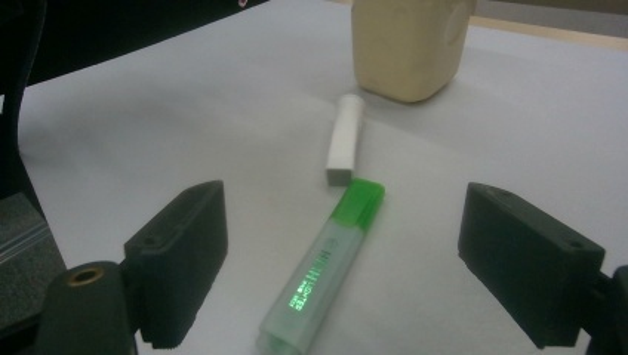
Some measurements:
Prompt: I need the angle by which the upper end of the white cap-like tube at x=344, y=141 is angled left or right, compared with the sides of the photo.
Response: 11 degrees right

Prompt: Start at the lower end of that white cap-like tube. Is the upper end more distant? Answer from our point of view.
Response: Yes

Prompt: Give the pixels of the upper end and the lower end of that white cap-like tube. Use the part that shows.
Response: x=353, y=94 and x=336, y=186

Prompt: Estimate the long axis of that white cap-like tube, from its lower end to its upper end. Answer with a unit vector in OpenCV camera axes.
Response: (0.19, -0.73, 0.66)

